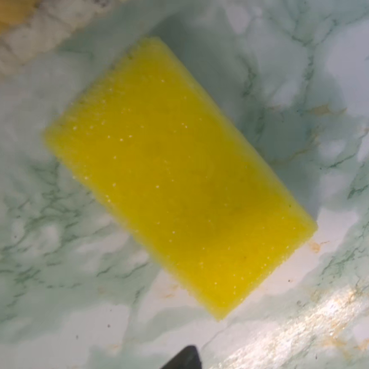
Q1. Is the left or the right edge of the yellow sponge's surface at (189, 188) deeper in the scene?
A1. The left edge.

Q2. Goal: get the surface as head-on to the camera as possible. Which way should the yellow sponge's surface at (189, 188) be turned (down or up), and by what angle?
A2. Turn it up by 7 deg.

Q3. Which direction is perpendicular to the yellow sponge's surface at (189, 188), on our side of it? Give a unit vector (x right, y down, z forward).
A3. (-0.39, 0.11, -0.92)

